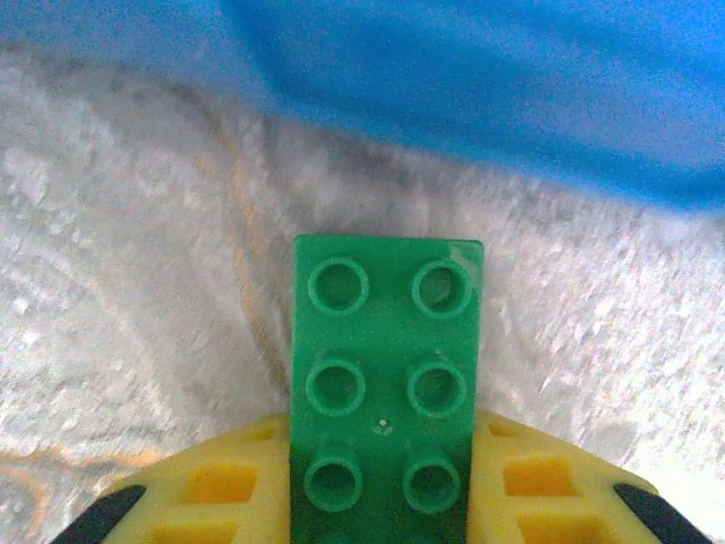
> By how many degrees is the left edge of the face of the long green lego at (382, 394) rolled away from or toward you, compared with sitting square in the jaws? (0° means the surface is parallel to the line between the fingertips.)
Toward by 2°
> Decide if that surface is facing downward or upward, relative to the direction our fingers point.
Up
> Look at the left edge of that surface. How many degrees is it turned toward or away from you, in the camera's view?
Toward by 3°
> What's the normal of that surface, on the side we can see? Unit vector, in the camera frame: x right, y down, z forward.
x=0.01, y=0.05, z=-1.00
